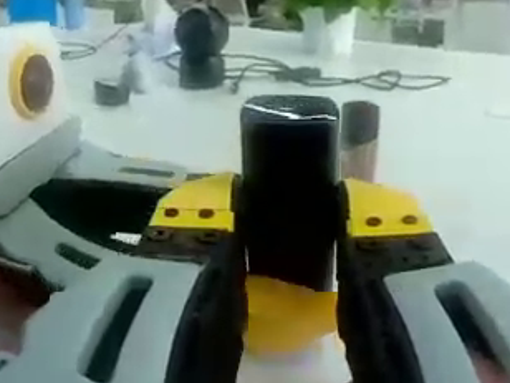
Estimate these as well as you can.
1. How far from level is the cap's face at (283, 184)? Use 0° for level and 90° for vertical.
81 degrees.
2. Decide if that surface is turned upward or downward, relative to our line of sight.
Down.
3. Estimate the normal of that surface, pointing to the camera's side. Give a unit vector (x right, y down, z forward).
(-0.13, 0.41, -0.90)
